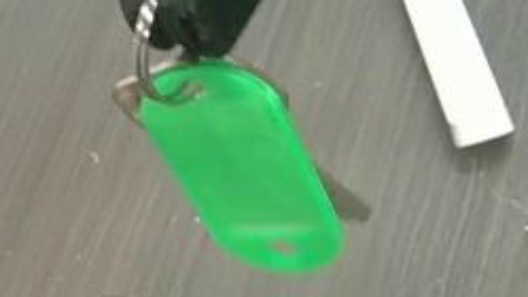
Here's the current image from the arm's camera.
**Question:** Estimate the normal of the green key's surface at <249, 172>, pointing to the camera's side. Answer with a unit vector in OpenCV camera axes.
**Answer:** (-0.26, 0.69, -0.67)

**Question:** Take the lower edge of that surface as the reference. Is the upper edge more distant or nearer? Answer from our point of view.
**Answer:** Nearer

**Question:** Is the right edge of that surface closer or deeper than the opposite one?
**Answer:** Closer

